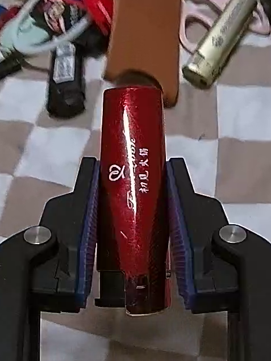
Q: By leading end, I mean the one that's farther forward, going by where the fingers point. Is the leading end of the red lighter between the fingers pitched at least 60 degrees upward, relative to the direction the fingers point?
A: no
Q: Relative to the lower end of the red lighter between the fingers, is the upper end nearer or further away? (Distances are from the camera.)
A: further away
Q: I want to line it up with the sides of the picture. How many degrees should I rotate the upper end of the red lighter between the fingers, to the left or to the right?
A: turn it 2 degrees right
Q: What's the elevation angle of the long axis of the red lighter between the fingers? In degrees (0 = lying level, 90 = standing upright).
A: 12 degrees
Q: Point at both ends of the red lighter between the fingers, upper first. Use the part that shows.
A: 128,86 and 136,314
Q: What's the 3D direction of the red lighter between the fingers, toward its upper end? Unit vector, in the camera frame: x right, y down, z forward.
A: (-0.04, -0.97, 0.24)
